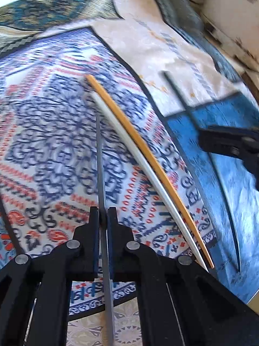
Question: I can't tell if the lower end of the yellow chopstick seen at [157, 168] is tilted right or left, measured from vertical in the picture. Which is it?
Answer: Right

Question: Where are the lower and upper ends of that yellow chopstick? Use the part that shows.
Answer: [213, 268] and [86, 75]

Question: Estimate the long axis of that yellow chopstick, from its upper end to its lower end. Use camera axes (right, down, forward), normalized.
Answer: x=0.55, y=0.83, z=-0.04

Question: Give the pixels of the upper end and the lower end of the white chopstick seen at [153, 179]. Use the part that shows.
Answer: [91, 92] and [205, 271]

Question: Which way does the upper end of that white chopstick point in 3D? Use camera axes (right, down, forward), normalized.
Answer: x=-0.55, y=-0.83, z=0.05

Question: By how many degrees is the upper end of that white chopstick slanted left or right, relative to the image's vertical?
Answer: Left by 32°

